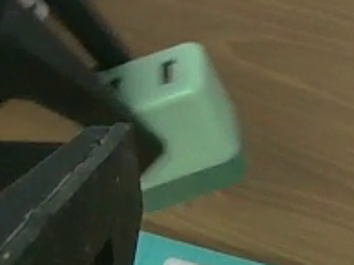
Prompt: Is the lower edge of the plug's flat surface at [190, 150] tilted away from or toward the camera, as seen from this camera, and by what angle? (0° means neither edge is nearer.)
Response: 43° away from the camera

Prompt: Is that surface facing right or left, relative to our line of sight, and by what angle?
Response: 6° right

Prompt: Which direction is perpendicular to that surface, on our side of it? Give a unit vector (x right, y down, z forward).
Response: [0.06, 0.66, -0.75]

